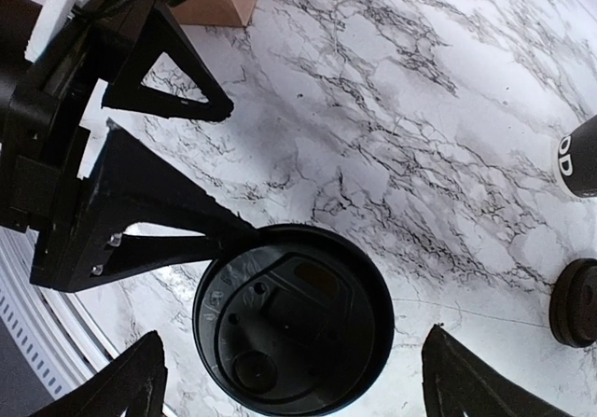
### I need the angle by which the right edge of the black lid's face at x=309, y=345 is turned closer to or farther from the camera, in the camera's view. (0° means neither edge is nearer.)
closer by 9°

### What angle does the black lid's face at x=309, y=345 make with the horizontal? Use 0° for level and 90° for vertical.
9°

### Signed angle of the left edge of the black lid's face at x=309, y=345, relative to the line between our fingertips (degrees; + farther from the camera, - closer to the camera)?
11

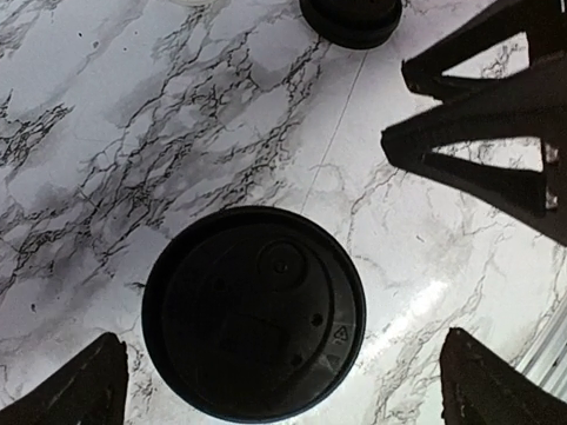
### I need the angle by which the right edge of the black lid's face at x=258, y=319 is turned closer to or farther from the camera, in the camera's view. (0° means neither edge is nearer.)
farther by 7°

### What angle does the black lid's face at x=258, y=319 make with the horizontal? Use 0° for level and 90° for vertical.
2°

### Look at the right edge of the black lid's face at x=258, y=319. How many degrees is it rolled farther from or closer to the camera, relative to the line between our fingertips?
farther by 11°

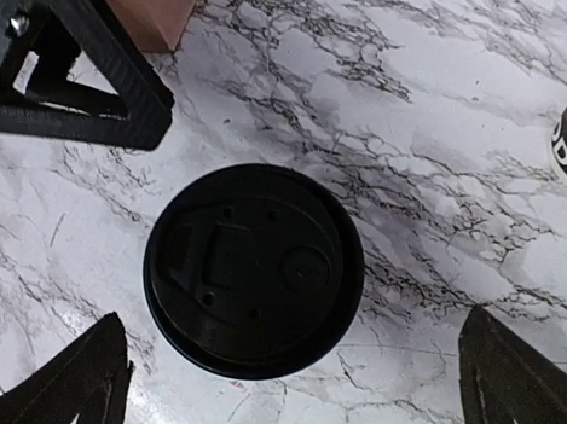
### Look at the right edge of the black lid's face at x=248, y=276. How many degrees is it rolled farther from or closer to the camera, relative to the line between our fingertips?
closer by 1°

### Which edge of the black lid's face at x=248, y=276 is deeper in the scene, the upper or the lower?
upper

